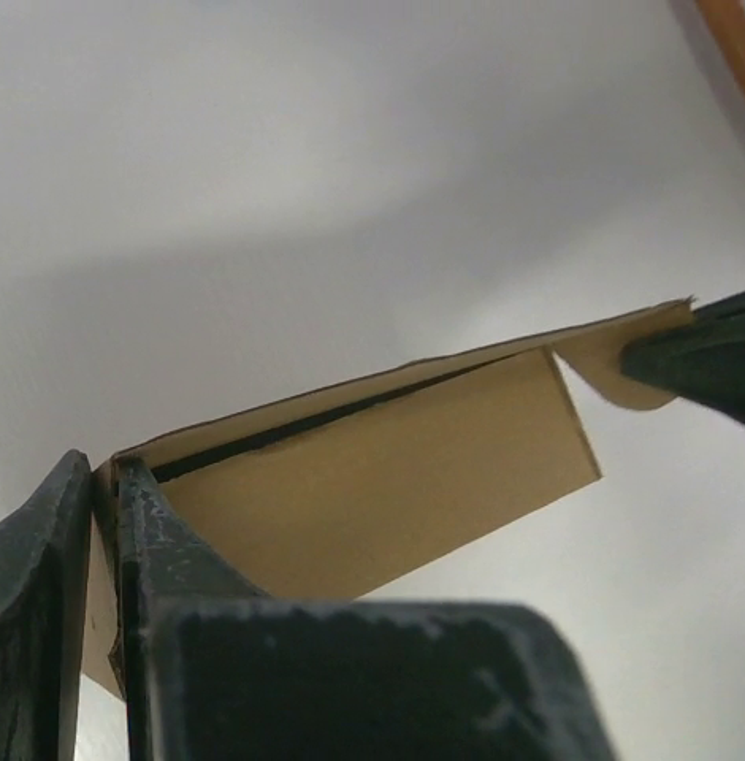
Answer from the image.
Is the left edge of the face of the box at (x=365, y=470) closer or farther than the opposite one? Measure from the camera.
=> Closer.
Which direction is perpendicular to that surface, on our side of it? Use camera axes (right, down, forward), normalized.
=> (0.64, -0.01, -0.77)
